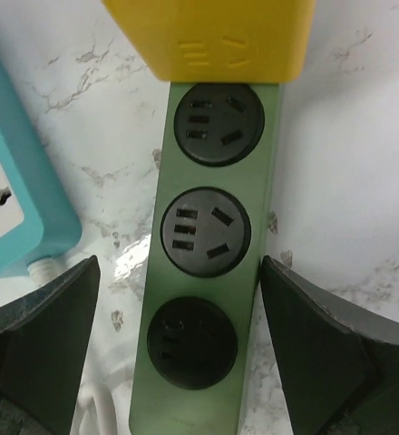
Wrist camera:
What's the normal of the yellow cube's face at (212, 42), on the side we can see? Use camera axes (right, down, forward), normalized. (-0.10, 0.99, -0.06)
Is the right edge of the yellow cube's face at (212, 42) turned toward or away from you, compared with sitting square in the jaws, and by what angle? toward by 6 degrees
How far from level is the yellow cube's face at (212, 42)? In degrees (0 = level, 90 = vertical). 88 degrees
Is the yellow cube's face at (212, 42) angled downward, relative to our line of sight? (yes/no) yes
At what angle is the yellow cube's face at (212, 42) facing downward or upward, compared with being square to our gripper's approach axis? down by 37 degrees
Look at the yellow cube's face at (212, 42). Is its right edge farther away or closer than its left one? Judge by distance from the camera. closer
